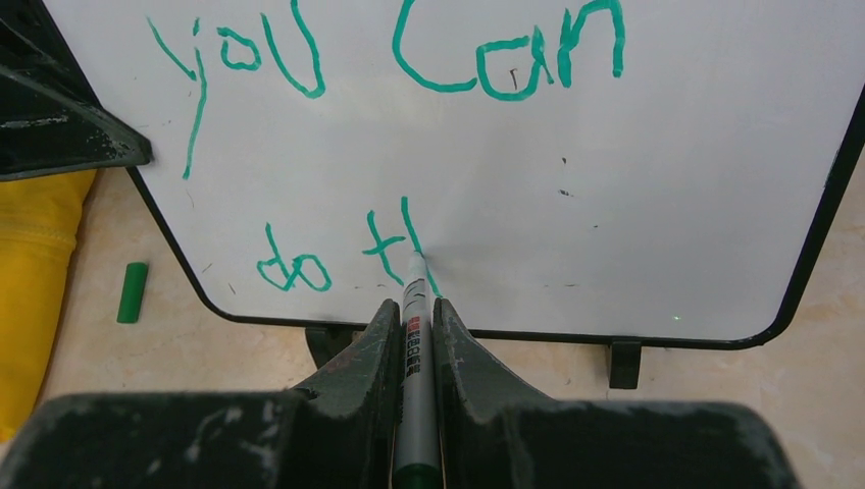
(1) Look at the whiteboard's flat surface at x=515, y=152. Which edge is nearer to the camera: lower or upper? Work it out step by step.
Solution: Normal (right, down, forward): x=-0.23, y=0.56, z=-0.80
Result: upper
